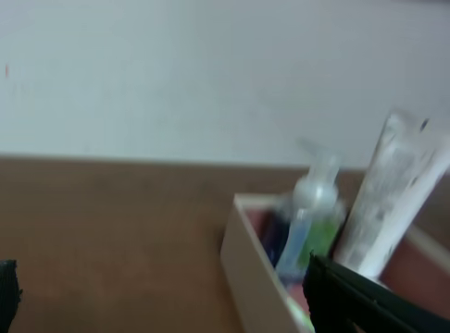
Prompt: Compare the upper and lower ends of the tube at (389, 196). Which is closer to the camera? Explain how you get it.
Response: Ends: lower (356, 272); upper (425, 114)
Axis, upper to lower (right, down, forward): [-0.19, 0.93, 0.32]
Result: the upper end

